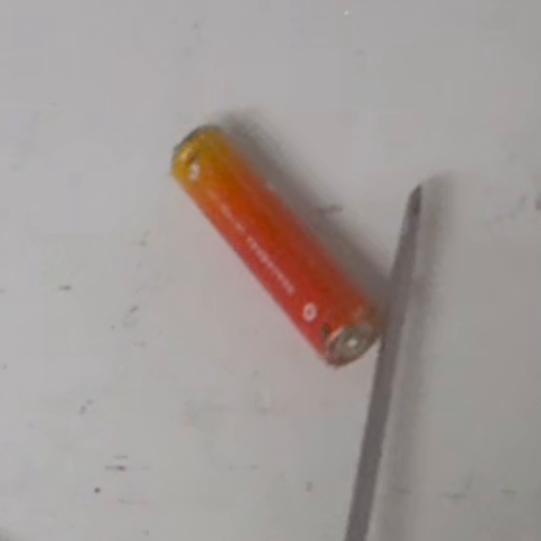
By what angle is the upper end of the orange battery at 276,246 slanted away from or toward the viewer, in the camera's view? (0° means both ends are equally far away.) 31 deg away from the viewer.
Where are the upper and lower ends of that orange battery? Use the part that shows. 184,138 and 368,352
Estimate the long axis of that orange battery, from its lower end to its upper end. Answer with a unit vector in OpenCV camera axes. x=-0.58, y=-0.64, z=0.51
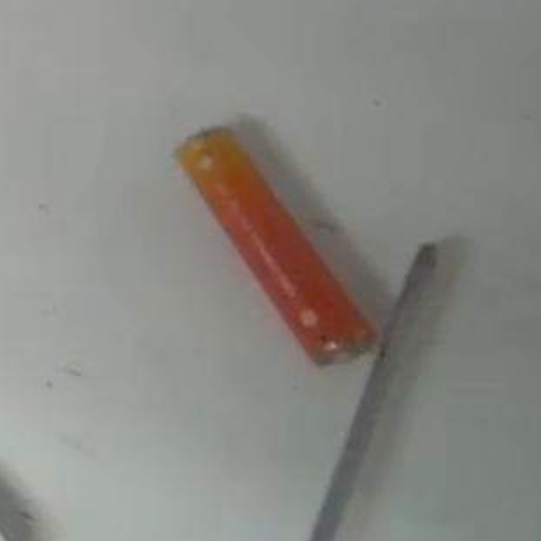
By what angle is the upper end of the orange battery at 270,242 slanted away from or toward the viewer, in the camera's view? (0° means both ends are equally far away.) 17 deg away from the viewer.
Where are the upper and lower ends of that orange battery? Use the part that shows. 197,133 and 348,358
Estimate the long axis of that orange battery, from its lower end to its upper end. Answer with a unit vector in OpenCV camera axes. x=-0.46, y=-0.84, z=0.28
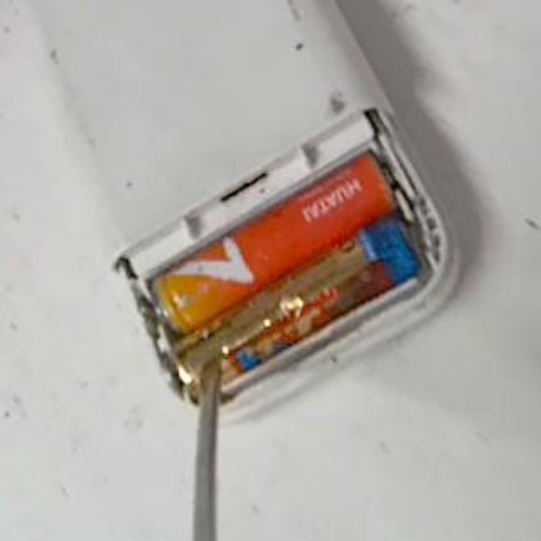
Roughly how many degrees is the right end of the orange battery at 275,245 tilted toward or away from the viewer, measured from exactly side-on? 7 deg toward the viewer.
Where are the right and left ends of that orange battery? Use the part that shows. 386,179 and 163,312
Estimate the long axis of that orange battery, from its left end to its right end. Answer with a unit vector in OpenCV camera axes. x=0.87, y=-0.48, z=-0.14
